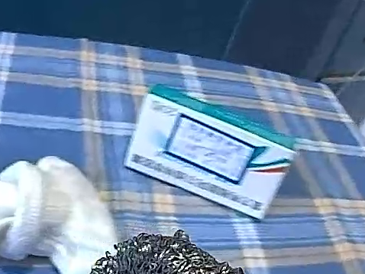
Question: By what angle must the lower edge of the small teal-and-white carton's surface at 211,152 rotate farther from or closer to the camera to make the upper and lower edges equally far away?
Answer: Turn it 25° closer to the camera

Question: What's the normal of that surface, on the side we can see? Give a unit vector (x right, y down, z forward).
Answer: (-0.21, 0.38, -0.90)

